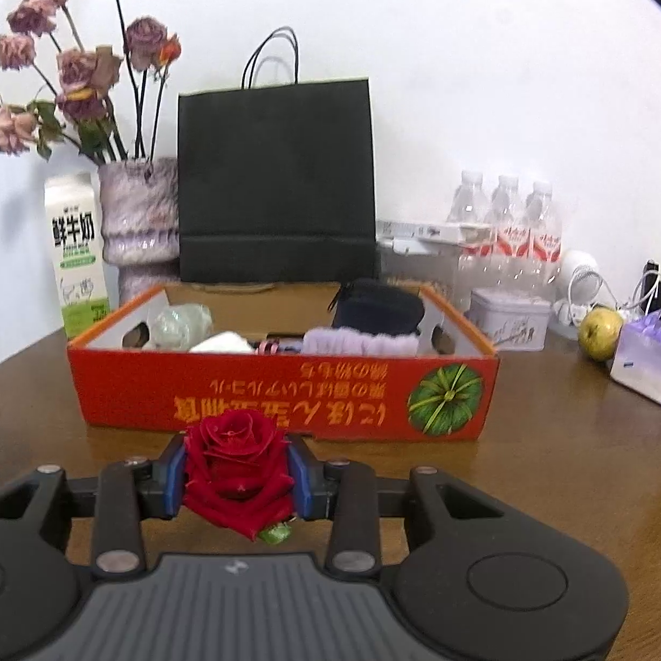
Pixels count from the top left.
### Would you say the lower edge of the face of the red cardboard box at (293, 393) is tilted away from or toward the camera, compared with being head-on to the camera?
away

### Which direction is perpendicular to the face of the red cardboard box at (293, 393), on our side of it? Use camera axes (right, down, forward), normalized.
[0.05, 0.37, -0.93]

